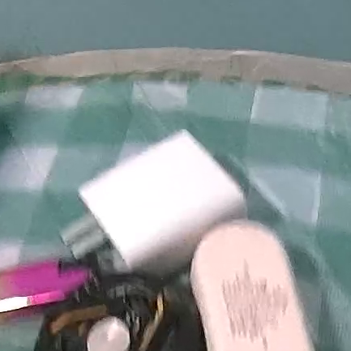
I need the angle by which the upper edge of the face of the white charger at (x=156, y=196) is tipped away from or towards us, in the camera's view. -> 38 degrees away from us
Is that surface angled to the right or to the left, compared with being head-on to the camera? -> to the left
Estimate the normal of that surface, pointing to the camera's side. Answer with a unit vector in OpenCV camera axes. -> (-0.15, -0.64, -0.75)
